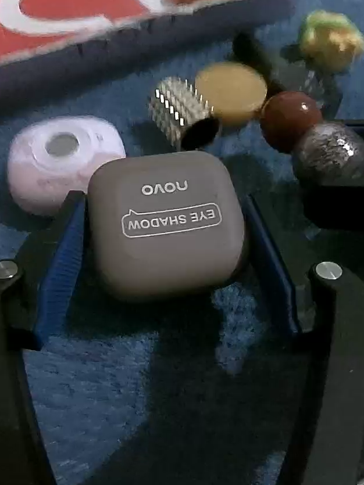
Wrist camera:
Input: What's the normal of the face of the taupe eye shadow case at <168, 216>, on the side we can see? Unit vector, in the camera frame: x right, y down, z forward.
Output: x=0.09, y=-0.32, z=-0.94
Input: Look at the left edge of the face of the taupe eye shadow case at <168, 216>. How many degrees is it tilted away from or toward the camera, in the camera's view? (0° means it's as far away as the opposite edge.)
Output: toward the camera by 4 degrees
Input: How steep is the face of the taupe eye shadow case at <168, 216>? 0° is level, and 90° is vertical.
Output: 6 degrees
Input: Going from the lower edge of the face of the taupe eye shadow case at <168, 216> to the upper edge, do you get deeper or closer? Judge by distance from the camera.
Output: deeper
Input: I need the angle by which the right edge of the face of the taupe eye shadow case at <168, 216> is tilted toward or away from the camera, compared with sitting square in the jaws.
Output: away from the camera by 2 degrees
